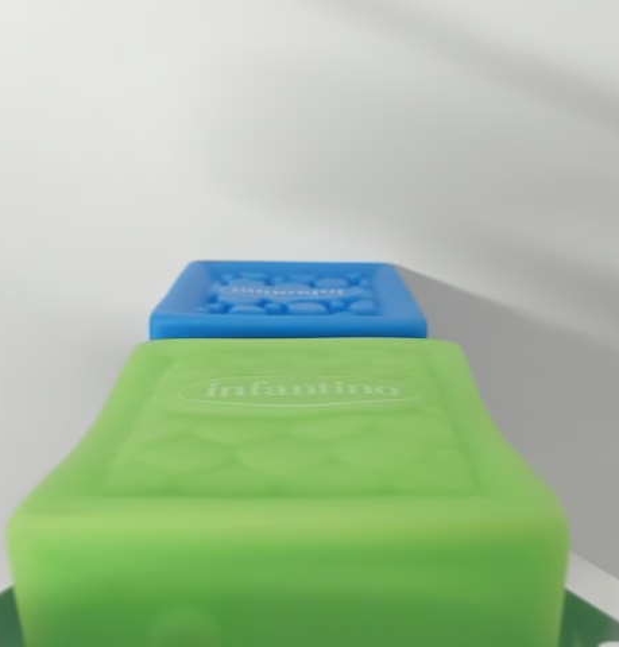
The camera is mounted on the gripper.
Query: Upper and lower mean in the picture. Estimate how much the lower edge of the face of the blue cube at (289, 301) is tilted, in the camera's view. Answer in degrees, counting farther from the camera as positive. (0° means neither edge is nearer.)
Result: -74
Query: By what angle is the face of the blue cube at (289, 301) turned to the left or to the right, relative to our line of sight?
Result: 2 degrees to the right.
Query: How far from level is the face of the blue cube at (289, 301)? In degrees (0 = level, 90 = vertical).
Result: 88 degrees.
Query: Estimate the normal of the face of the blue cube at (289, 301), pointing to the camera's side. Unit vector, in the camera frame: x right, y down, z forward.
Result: [0.02, -0.95, -0.30]
